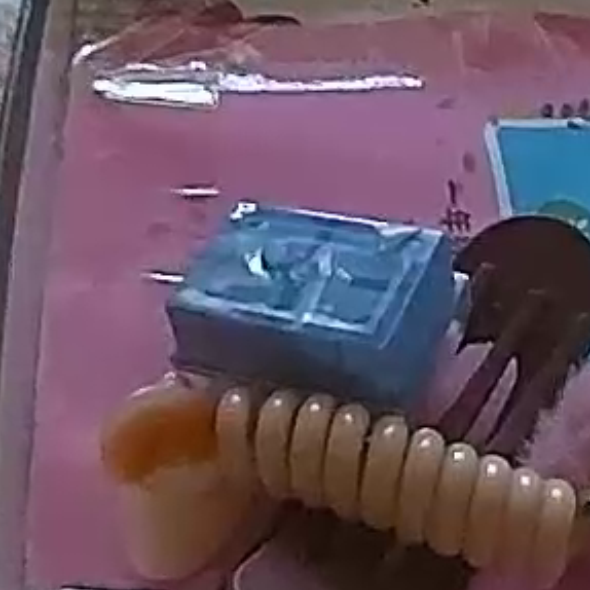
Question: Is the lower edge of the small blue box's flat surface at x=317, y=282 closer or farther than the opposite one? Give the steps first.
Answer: Normal (right, down, forward): (-0.19, -0.68, -0.70)
Result: Closer

